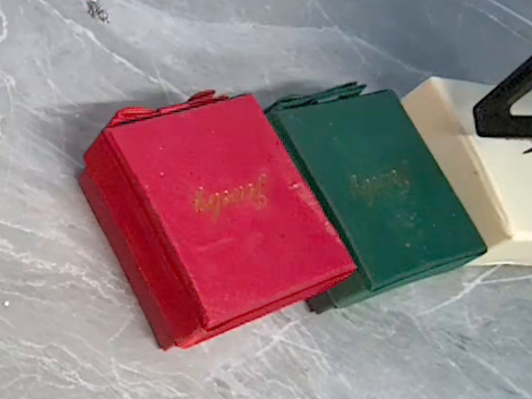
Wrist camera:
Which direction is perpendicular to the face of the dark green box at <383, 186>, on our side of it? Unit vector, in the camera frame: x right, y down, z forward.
(0.60, -0.48, -0.64)
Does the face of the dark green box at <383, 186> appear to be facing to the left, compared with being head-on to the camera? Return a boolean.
False
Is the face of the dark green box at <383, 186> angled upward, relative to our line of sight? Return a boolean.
True
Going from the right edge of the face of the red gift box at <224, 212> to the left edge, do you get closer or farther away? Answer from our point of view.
Closer.
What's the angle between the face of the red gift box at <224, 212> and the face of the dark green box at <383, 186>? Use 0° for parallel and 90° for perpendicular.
0 degrees.
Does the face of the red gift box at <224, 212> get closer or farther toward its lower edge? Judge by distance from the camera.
Closer.
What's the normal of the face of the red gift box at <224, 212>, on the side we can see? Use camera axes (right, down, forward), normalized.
(0.60, -0.47, -0.65)
